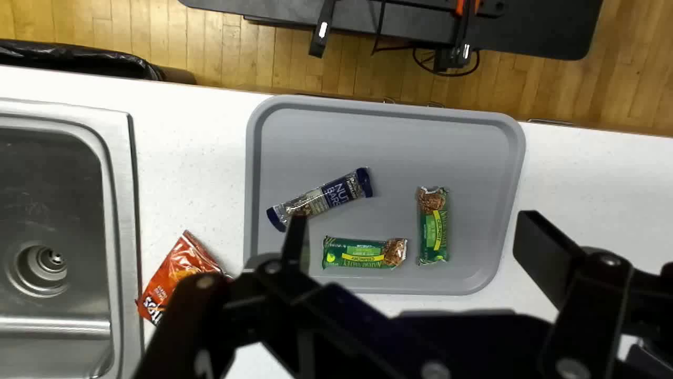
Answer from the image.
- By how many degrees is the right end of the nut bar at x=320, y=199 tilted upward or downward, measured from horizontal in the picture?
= upward by 21°
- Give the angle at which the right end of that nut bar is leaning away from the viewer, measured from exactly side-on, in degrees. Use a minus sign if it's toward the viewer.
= -6
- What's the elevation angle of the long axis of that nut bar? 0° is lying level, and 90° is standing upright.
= 2°
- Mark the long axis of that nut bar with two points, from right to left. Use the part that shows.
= x=371, y=179 and x=268, y=219
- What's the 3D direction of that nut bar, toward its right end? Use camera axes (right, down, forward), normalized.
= [0.93, -0.37, -0.06]
